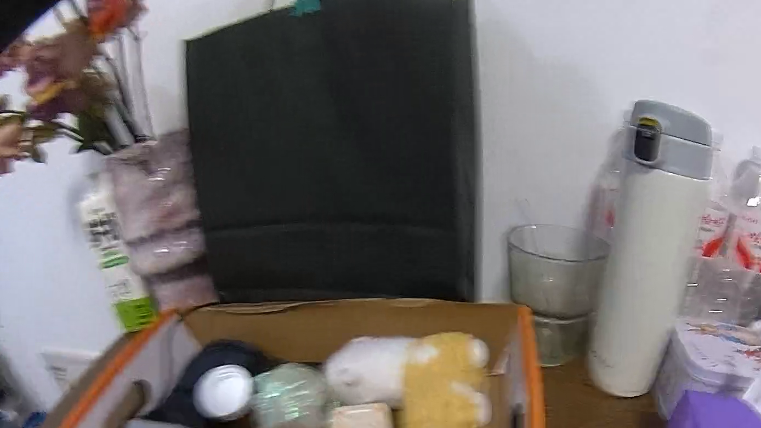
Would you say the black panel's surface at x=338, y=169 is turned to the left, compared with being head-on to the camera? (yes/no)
Yes
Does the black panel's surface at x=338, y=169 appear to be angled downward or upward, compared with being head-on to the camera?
Down
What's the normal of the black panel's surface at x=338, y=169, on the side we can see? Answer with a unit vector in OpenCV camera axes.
x=-0.37, y=0.25, z=-0.90
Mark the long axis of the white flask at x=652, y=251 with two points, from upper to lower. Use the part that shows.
x=678, y=107 and x=610, y=394
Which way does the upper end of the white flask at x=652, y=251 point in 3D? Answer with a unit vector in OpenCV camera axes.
x=-0.10, y=-0.94, z=-0.32
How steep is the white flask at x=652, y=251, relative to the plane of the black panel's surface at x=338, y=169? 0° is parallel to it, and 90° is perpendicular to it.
5°
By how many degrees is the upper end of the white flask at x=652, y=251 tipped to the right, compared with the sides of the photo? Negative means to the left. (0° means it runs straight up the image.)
13
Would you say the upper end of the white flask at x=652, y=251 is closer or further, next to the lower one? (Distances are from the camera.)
Closer
